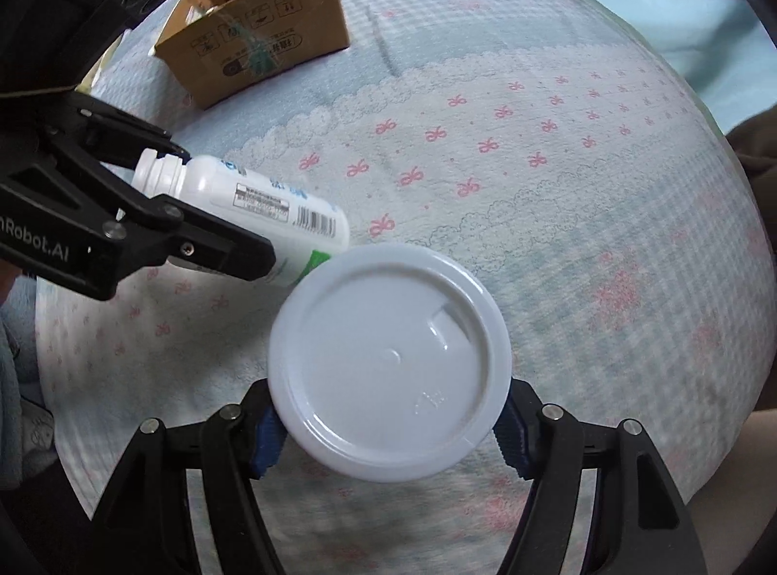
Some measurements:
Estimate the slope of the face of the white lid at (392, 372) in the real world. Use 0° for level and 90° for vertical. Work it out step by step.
Normal (right, down, forward): x=-0.05, y=-0.21, z=-0.98
Up: x=-0.09, y=-0.20, z=-0.98
Result: 3 degrees
